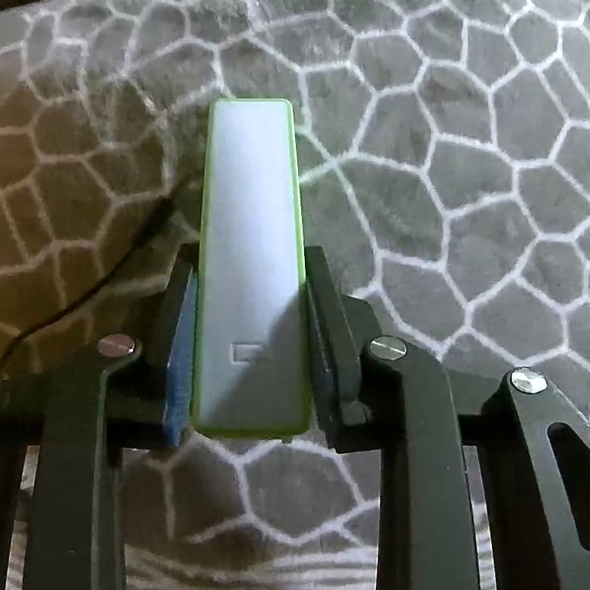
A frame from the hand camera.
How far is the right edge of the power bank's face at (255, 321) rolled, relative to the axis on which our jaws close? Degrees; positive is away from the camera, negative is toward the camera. -4
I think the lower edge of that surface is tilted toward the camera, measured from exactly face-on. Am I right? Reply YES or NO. YES
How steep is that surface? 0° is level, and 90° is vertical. 12°.
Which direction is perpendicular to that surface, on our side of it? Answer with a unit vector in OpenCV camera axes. x=0.02, y=-0.35, z=-0.94
